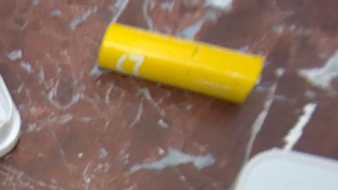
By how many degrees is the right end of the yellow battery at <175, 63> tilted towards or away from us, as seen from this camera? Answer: 1° towards
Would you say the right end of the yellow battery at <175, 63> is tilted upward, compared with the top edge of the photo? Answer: nope
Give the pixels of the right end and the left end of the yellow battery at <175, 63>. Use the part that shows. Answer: <256, 82> and <101, 45>
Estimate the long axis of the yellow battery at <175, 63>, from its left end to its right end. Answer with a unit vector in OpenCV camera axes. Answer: [0.94, 0.33, -0.01]
